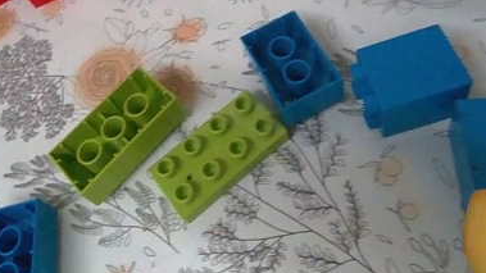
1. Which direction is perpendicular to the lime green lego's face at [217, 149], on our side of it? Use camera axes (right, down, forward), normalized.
(-0.18, -0.38, -0.91)
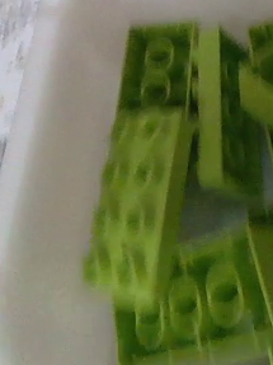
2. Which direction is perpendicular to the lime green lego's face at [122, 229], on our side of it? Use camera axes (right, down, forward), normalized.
(-0.57, -0.16, -0.81)
